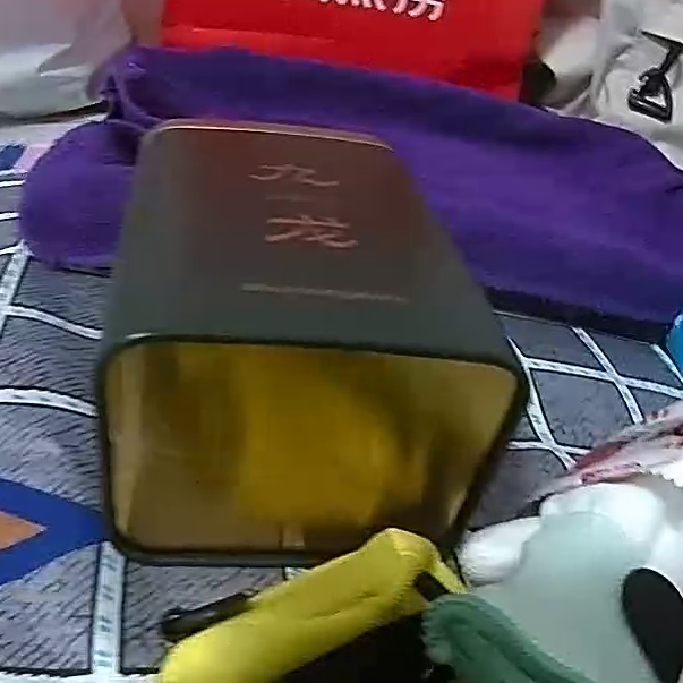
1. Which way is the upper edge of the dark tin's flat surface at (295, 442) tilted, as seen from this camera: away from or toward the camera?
toward the camera
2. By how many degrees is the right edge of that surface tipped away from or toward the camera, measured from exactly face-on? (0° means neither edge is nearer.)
away from the camera by 8 degrees
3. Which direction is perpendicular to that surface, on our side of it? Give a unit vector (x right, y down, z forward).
[0.14, 0.60, -0.79]
